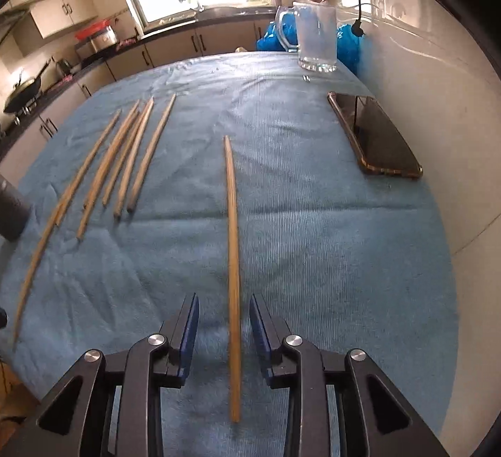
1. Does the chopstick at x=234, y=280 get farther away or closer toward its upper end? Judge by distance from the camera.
Farther away.
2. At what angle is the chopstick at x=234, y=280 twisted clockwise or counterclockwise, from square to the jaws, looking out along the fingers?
0°.
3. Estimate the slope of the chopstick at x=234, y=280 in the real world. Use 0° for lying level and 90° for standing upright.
1°.
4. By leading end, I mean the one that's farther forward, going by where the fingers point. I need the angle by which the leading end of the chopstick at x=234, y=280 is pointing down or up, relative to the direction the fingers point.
Up by 48°.
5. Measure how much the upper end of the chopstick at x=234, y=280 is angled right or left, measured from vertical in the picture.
Left by 1°.
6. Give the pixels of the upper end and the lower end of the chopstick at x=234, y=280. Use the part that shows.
x=228, y=136 and x=235, y=422
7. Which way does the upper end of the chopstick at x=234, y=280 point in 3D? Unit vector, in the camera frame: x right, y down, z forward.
(-0.07, -0.86, 0.51)
